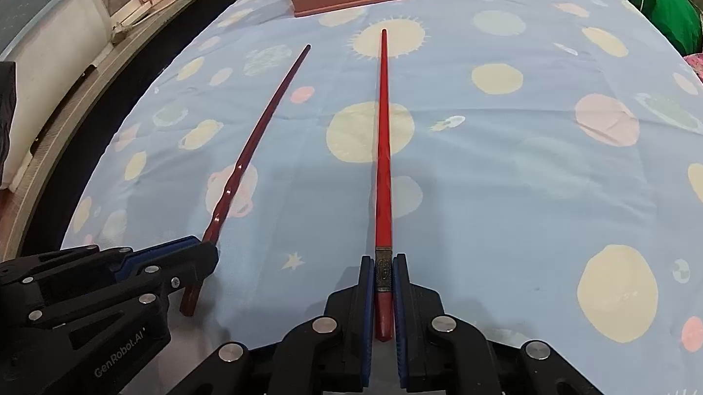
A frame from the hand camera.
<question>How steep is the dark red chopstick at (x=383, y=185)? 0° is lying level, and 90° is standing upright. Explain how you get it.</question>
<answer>Ends: upper (x=384, y=29); lower (x=383, y=341)
Axis, lower to upper (right, down, forward): [0.06, -0.84, 0.54]
Up: [-0.27, -0.51, -0.82]
Result: 1°.</answer>
